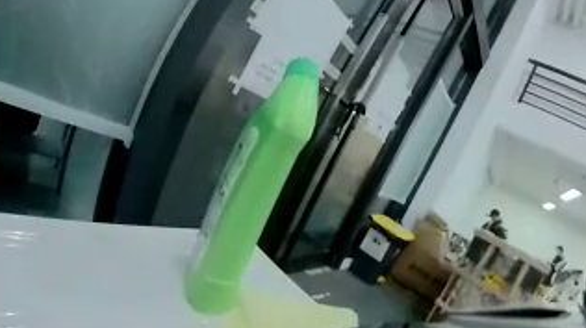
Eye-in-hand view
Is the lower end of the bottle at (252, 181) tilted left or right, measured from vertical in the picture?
left
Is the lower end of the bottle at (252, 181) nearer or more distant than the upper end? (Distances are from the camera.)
more distant
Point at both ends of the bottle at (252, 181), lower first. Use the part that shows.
(201, 312) and (314, 62)
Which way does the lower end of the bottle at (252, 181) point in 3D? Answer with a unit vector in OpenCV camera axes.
x=-0.44, y=0.90, z=0.08
